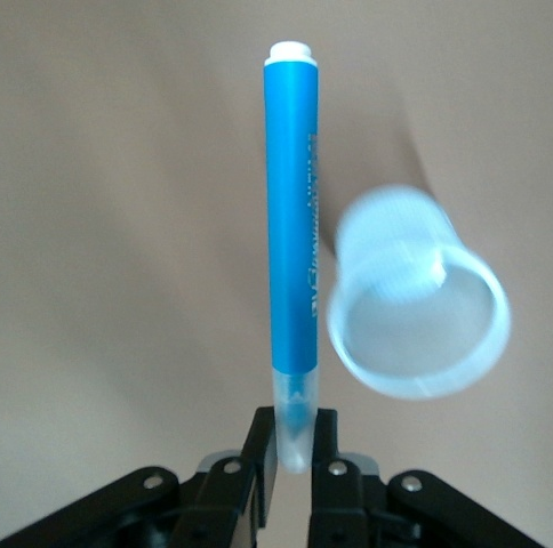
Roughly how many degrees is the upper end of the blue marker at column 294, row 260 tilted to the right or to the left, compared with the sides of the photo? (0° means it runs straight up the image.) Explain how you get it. Ends: upper column 289, row 42; lower column 299, row 472
Result: Left by 1°
